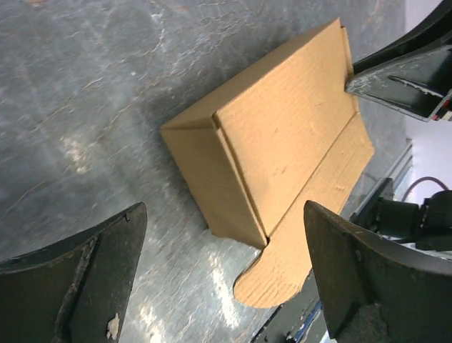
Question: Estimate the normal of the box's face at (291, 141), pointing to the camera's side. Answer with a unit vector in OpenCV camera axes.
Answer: x=0.71, y=0.04, z=-0.70

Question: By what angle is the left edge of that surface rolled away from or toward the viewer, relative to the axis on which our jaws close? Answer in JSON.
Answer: {"direction": "toward", "degrees": 46}

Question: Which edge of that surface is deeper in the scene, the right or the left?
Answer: Right

